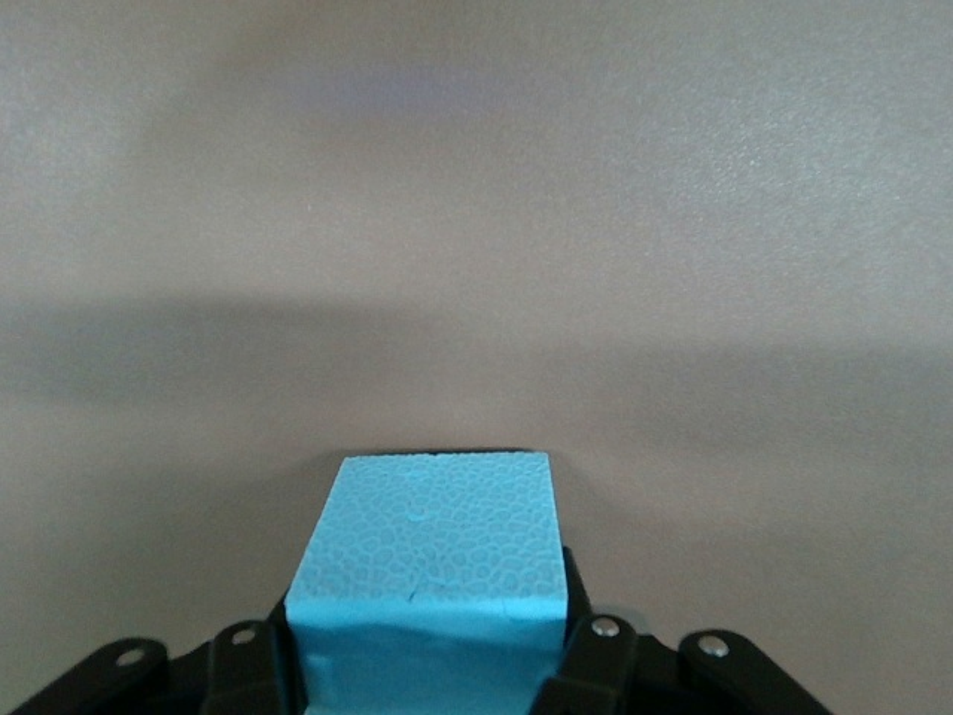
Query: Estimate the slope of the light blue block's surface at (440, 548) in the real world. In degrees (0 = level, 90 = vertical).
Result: 80 degrees
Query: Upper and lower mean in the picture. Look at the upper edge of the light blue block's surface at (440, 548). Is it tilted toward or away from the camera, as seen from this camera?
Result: away from the camera
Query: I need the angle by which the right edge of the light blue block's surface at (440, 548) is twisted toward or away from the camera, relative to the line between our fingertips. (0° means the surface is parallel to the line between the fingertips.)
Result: toward the camera by 1 degree
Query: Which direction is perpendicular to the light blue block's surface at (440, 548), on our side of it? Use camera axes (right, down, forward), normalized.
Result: x=-0.03, y=-0.94, z=-0.35
